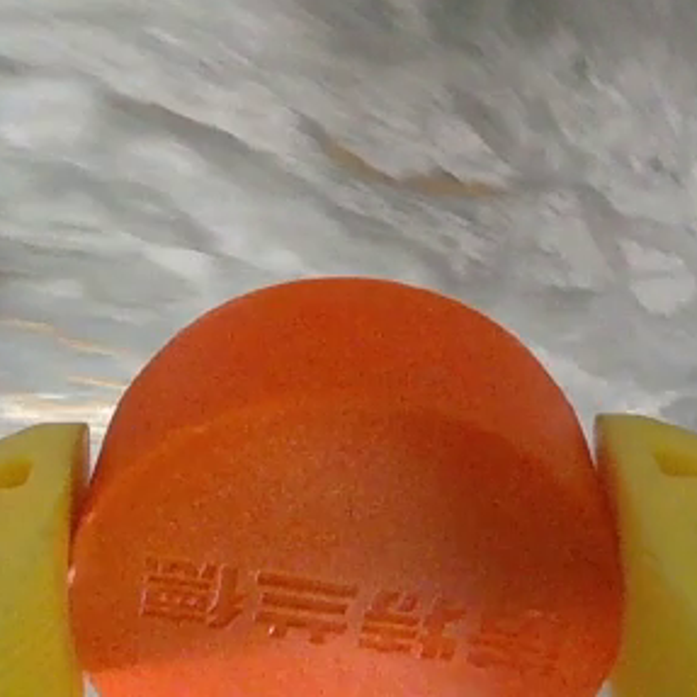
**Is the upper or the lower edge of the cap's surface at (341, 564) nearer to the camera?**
the upper edge

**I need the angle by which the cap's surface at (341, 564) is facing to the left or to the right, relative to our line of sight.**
to the left by 1 degree

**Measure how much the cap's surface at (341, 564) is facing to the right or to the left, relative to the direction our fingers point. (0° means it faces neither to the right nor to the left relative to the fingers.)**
to the left by 2 degrees

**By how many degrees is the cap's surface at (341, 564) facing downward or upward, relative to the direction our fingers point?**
upward by 7 degrees

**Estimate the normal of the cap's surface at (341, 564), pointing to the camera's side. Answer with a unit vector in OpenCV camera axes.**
[-0.01, 0.53, -0.85]

